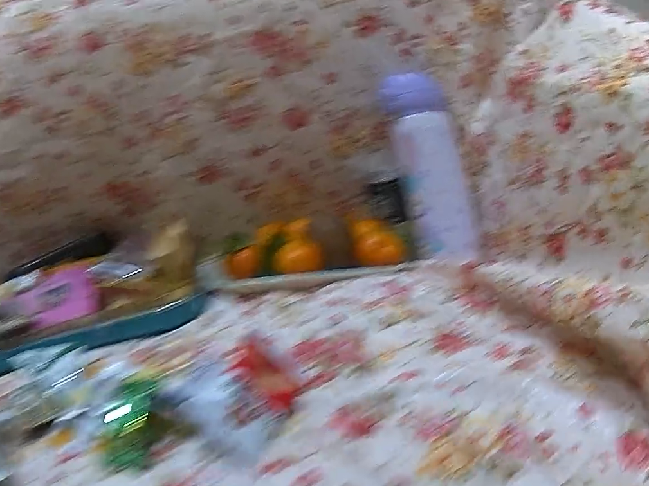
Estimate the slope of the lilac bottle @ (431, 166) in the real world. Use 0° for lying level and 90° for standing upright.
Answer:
74 degrees.
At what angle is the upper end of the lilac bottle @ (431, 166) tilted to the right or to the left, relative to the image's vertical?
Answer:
Left by 16 degrees.
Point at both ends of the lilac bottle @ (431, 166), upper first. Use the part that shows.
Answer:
(400, 73) and (454, 261)
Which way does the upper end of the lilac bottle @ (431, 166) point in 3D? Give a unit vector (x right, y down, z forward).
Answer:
(-0.23, -0.97, -0.06)
